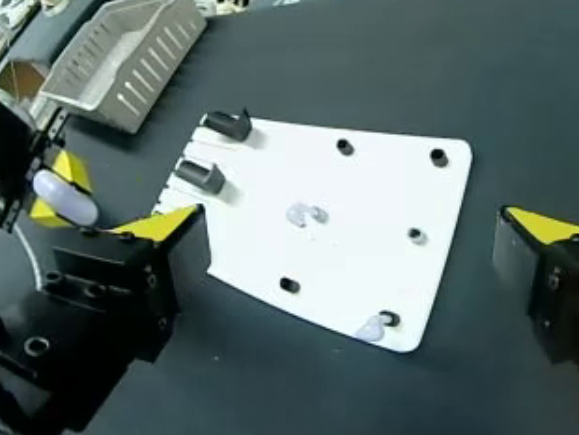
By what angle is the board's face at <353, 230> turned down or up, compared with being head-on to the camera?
up by 20°
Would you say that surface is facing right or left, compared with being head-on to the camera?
left
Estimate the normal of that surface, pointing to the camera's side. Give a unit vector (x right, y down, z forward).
[-0.51, -0.35, -0.78]
